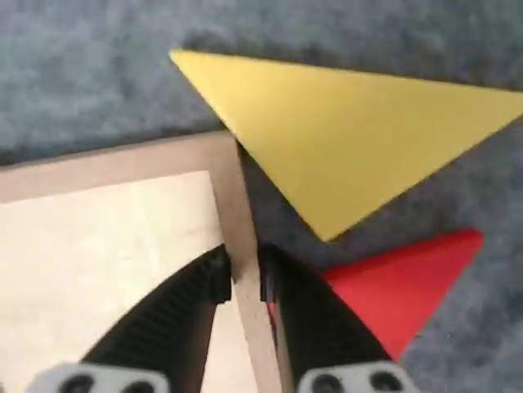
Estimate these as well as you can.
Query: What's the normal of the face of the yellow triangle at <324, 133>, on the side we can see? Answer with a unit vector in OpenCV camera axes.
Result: x=-0.13, y=0.27, z=-0.95
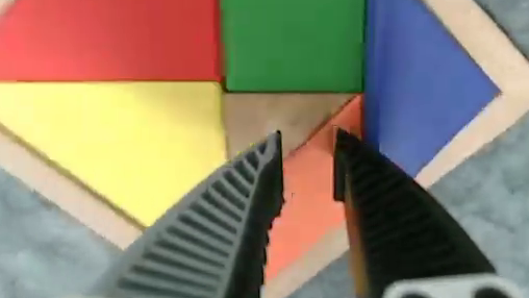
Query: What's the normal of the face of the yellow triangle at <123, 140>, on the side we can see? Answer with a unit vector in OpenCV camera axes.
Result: x=-0.12, y=0.53, z=-0.84
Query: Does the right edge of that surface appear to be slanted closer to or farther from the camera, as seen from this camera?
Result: Closer
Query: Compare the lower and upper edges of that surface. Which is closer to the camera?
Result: Upper
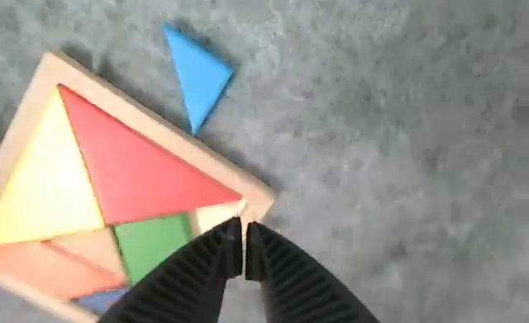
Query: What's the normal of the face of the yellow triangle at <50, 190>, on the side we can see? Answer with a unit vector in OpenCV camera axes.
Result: x=0.00, y=0.18, z=-0.98
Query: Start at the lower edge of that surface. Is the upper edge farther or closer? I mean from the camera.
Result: Closer
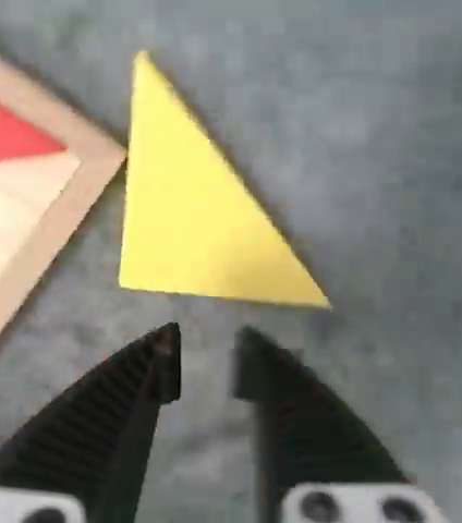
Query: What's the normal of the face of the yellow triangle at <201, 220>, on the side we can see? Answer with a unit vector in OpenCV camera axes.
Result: x=0.19, y=0.30, z=-0.94
